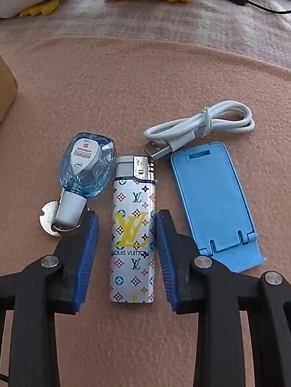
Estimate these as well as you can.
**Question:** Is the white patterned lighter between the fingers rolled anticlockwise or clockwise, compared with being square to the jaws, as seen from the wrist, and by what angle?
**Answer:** 2° clockwise

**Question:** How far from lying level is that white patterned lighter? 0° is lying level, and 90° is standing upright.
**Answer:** 3°

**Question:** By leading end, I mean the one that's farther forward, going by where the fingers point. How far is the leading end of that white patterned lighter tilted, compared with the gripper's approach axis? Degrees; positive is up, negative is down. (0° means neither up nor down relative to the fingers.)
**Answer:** 53

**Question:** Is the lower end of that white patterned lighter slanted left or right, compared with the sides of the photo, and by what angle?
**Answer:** 2° left

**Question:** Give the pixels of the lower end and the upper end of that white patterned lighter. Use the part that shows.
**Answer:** <131, 303> and <135, 155>

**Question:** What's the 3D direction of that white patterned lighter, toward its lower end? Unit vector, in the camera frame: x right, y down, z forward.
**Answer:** (-0.01, 0.97, -0.23)

